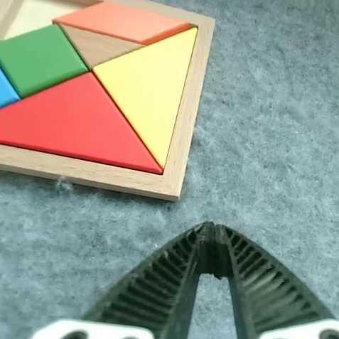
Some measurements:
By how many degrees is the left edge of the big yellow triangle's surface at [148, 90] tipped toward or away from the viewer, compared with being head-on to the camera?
0 deg
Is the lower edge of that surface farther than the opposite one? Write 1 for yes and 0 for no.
0
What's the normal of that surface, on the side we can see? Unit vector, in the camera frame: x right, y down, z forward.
x=0.04, y=-0.37, z=-0.93
